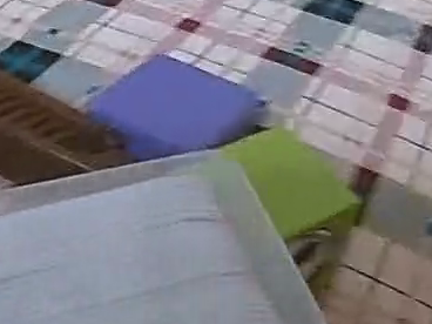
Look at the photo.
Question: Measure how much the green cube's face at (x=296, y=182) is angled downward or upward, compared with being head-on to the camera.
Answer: 47° upward

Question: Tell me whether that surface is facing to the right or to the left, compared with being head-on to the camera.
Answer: To the right

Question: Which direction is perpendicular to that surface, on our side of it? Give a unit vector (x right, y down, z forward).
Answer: (0.11, -0.74, -0.67)

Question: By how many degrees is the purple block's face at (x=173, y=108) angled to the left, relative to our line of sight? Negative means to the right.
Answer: -8

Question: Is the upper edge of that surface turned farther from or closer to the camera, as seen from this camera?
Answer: Farther from the camera

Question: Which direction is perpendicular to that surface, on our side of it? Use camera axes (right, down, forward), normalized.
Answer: (0.13, -0.76, -0.63)

